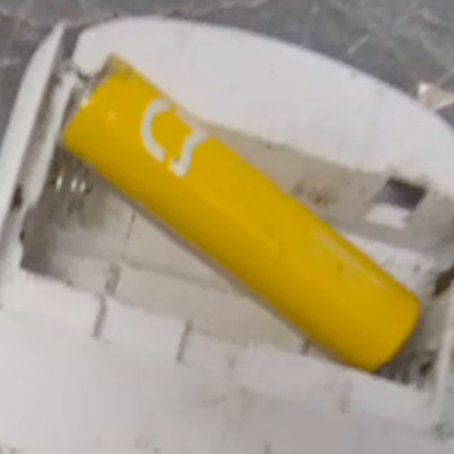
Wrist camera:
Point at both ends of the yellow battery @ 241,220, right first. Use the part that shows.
400,349 and 85,93
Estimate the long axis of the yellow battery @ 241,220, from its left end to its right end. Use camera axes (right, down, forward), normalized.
[0.79, 0.60, 0.13]
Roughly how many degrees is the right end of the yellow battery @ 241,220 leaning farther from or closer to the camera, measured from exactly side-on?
8 degrees farther.
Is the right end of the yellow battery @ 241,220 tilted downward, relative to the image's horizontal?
Yes.
